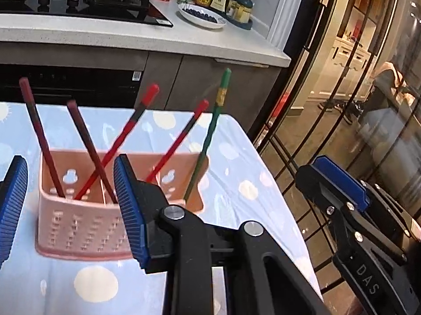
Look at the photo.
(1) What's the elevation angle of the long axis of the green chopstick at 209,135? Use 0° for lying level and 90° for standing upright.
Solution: 68°.
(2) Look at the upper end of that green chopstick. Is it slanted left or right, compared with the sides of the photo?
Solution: Right.
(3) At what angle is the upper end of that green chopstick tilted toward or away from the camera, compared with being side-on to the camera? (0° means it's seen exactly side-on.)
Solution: 17° toward.
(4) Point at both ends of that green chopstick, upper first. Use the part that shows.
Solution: 228,68 and 184,201
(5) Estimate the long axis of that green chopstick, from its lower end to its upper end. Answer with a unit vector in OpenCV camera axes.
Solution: [0.32, -0.88, -0.34]
